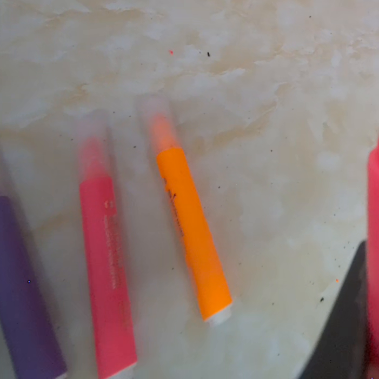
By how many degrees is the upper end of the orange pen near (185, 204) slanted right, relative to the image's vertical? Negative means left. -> -18
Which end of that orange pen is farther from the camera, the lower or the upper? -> upper
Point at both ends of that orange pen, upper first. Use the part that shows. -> (150, 94) and (223, 321)
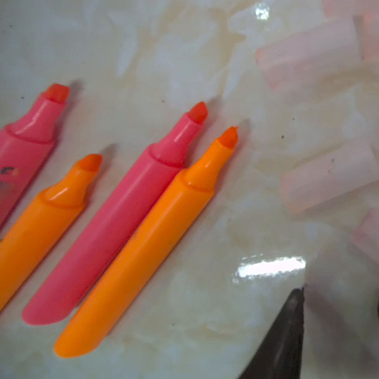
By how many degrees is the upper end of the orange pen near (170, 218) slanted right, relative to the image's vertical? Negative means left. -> 36
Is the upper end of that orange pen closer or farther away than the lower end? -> closer
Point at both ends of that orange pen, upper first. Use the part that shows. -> (236, 127) and (68, 358)
